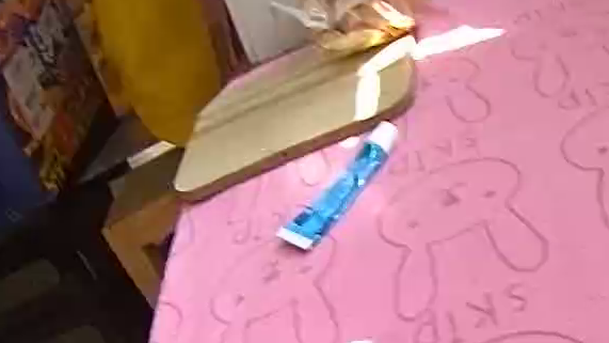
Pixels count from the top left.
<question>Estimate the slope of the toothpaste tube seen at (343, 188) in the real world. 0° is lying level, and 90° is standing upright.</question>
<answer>2 degrees.</answer>
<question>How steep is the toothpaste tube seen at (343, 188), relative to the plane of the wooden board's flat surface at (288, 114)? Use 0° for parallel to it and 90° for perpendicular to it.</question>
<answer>1 degree.</answer>
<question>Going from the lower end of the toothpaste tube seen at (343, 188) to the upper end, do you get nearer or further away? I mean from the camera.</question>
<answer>Further away.</answer>
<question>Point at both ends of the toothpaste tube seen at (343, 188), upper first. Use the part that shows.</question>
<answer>(397, 128) and (292, 251)</answer>
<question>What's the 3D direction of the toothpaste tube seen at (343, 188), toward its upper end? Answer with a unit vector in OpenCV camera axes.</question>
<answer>(0.62, -0.63, 0.47)</answer>
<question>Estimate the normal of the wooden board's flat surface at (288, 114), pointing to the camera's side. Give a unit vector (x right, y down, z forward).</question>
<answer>(-0.43, -0.76, -0.48)</answer>
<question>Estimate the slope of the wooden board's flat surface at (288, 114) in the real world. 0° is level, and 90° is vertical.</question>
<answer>1 degree.</answer>
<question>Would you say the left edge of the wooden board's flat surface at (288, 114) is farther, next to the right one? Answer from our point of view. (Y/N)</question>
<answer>Y</answer>
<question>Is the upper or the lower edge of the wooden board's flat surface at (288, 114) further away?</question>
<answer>The upper edge.</answer>
